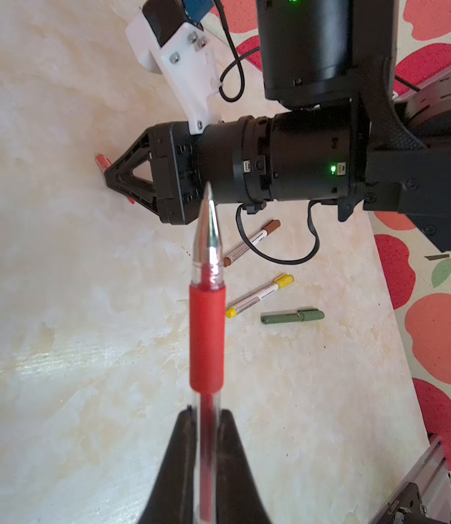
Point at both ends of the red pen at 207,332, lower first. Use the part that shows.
205,523 and 209,182
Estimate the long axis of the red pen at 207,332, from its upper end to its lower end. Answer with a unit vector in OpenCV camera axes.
[-0.02, 0.99, 0.16]
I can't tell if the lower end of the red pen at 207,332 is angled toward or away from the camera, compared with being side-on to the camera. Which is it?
away from the camera
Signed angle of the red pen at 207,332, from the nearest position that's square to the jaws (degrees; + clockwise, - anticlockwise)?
1
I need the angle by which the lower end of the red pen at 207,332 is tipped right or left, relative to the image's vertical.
left by 1°
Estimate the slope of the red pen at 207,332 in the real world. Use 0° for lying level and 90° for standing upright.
22°
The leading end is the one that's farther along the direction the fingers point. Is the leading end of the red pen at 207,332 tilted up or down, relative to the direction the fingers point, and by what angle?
up by 71°
